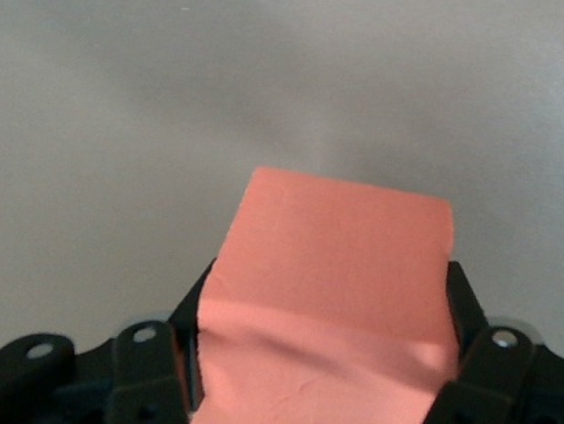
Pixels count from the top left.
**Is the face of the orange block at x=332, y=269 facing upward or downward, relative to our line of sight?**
Up

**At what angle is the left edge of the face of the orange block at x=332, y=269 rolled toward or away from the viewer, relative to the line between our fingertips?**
11° toward

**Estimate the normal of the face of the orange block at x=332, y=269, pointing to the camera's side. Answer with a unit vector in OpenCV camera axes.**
(0.09, -0.77, -0.63)

